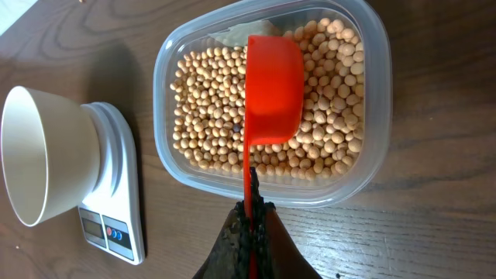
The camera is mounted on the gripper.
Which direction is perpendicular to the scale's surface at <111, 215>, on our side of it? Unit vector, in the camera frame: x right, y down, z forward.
x=-0.55, y=0.17, z=-0.82

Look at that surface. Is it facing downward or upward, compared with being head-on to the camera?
down

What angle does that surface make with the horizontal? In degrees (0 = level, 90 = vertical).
7°

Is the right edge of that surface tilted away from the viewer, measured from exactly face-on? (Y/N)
N

